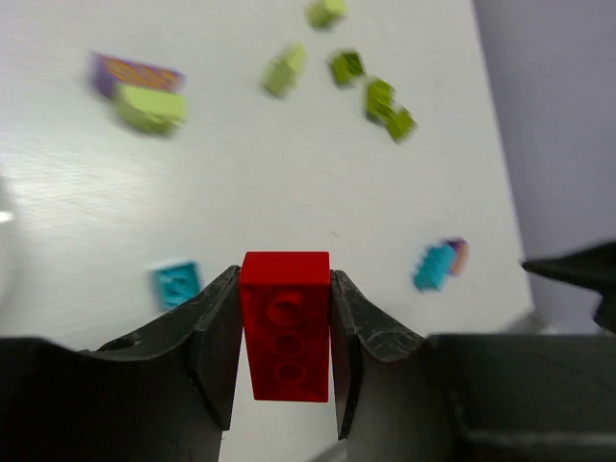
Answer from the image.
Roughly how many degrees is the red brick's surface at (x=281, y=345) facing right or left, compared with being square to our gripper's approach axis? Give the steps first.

Normal (right, down, forward): [-0.01, 0.46, -0.89]
Fingers: [0.00, -0.77, 0.64]
Result: 1 deg left

